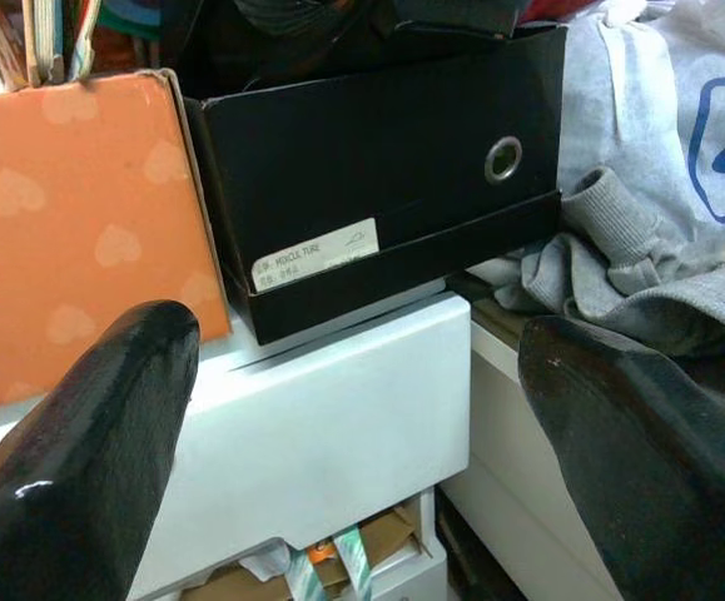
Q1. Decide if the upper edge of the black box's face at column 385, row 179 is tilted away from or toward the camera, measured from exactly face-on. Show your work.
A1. Normal (right, down, forward): [0.45, 0.43, -0.78]
Result: toward the camera

